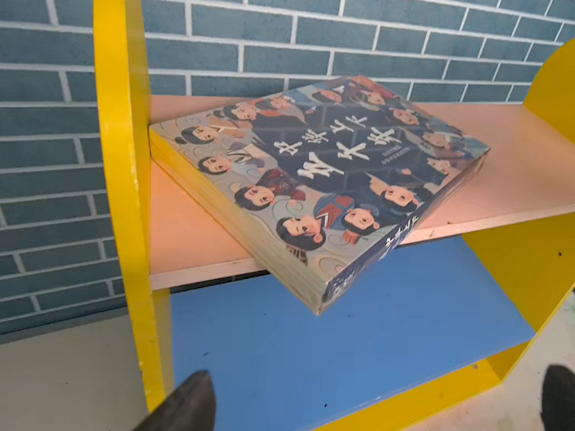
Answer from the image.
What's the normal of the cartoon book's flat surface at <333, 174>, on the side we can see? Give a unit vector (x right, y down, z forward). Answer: [0.07, -0.74, -0.67]
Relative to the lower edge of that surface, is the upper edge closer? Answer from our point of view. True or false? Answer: False.
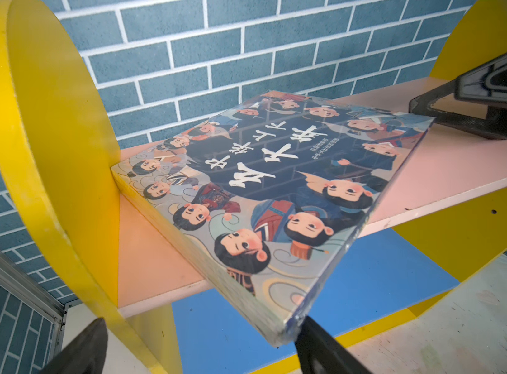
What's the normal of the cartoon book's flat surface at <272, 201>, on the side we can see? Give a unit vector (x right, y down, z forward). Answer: [0.00, -0.81, -0.59]
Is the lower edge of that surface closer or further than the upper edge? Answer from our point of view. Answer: Closer.
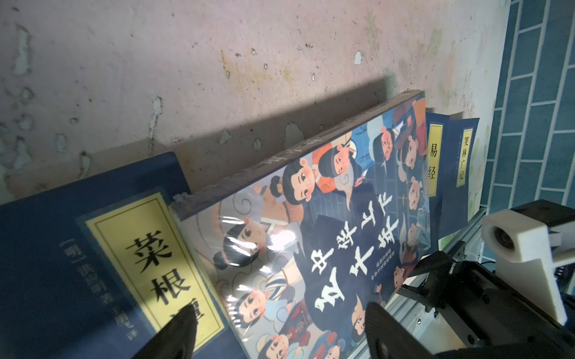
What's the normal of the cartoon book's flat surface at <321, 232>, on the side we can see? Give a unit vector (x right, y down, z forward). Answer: [0.58, 0.07, -0.81]
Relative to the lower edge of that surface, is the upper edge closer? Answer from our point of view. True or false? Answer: True.
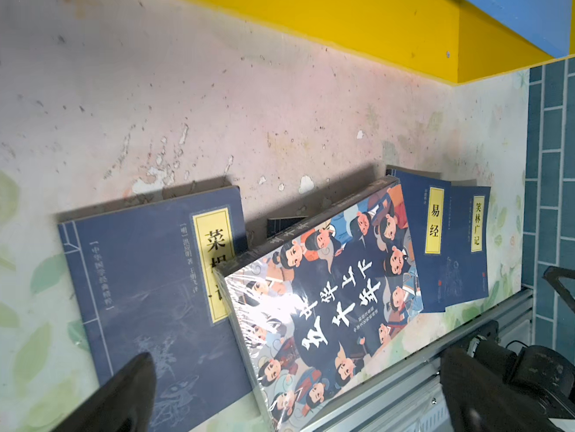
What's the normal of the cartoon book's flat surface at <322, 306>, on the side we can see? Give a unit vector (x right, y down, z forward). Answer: [0.53, 0.07, -0.84]
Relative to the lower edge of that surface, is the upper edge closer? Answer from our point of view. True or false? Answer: True.
